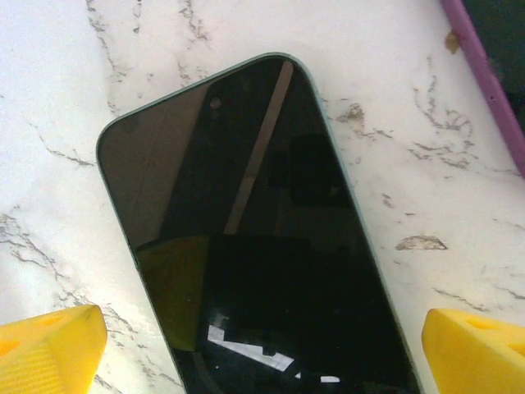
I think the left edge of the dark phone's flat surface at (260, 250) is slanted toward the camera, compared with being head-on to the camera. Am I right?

no

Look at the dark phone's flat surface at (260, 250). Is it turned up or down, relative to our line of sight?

down

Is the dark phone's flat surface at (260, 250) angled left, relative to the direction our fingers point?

yes

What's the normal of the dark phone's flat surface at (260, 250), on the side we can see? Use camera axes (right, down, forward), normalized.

[-0.16, 0.08, -0.98]

